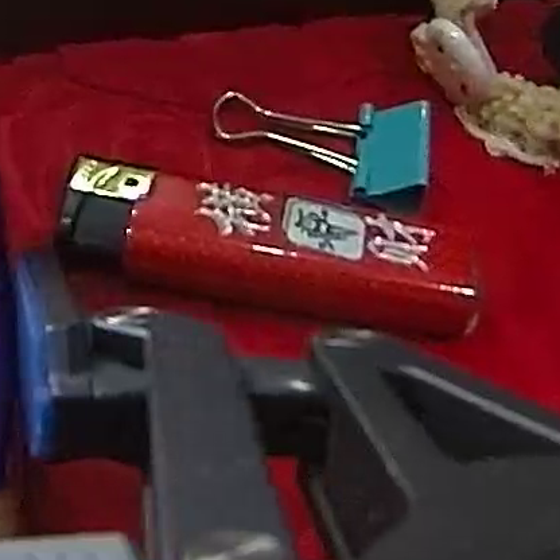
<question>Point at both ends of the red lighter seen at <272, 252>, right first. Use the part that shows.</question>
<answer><483, 293> and <60, 206></answer>
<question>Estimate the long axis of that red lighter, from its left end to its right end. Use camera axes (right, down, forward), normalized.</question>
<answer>x=0.96, y=0.21, z=0.19</answer>
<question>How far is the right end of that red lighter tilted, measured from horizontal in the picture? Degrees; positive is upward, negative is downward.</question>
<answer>-12</answer>
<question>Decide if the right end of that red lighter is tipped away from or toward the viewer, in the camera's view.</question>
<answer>Away from the viewer</answer>
